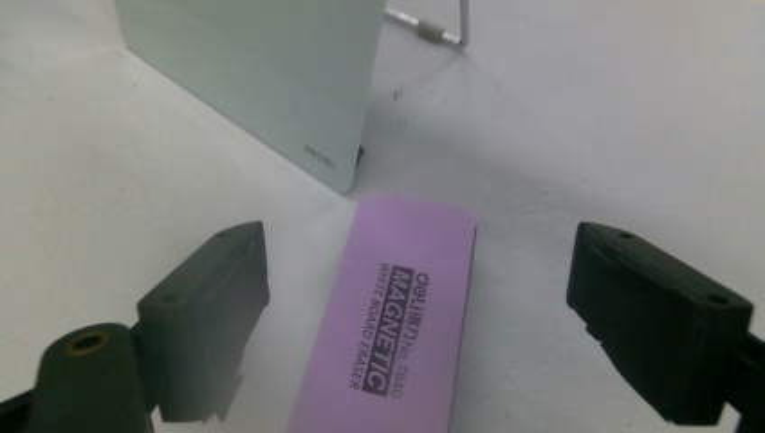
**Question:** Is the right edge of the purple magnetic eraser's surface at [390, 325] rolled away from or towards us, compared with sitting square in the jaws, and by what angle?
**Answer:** 2° towards us

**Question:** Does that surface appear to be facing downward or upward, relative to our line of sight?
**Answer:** Upward

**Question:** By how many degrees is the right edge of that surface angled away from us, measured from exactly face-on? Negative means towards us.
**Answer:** -1

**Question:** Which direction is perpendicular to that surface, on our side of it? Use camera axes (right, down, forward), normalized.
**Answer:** x=-0.03, y=-0.52, z=-0.86

